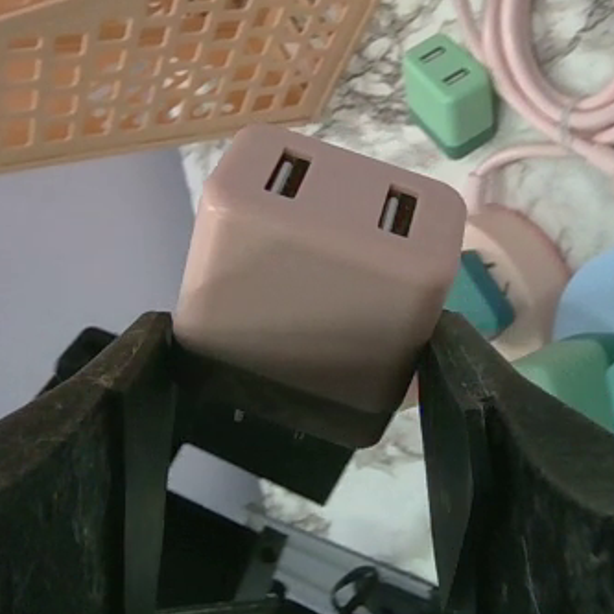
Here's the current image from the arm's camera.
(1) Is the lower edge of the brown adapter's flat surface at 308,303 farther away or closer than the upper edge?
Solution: Farther away
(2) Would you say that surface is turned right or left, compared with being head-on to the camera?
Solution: Left
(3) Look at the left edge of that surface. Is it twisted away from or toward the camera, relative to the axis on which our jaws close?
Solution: Away
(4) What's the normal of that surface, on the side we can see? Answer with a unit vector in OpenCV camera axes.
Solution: [-0.18, 0.59, -0.79]
